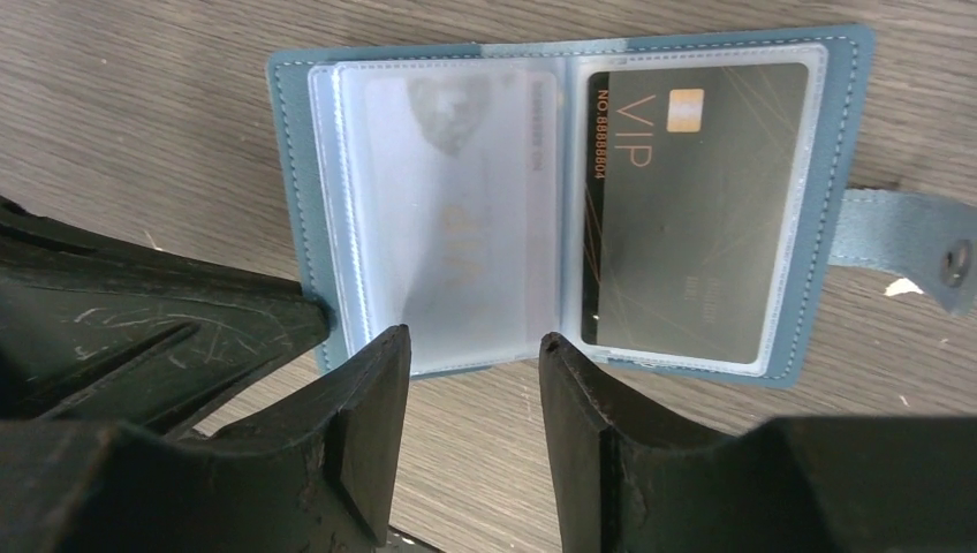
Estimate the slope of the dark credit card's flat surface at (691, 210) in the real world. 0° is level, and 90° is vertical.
1 deg.
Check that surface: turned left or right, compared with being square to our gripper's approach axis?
Left.
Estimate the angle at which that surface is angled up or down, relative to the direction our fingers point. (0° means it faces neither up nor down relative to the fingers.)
27 deg up.
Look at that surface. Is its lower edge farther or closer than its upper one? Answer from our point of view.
Farther.
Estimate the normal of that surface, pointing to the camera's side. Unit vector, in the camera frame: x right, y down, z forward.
(-0.27, 0.37, -0.89)
